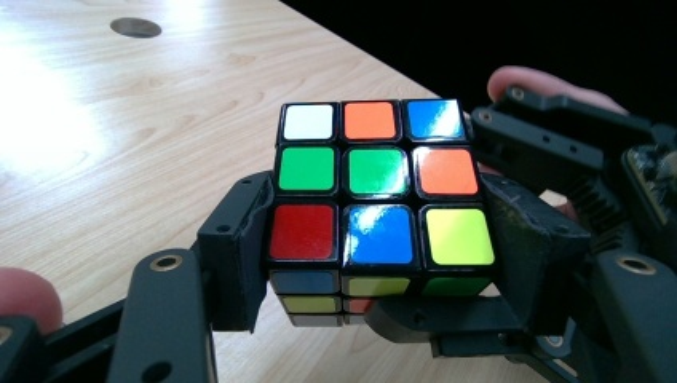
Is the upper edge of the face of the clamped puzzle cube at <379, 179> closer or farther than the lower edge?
farther
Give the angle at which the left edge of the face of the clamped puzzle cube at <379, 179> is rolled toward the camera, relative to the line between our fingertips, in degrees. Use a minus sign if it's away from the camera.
-2
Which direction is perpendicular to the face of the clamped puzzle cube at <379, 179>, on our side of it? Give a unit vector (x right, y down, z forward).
(-0.04, -0.50, -0.86)
